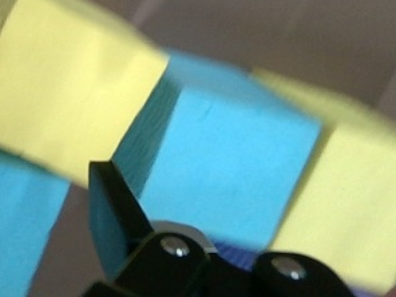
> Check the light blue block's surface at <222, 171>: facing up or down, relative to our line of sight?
down
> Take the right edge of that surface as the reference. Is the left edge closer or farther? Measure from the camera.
closer
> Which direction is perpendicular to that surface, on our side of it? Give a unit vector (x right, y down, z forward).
(0.42, 0.47, -0.78)
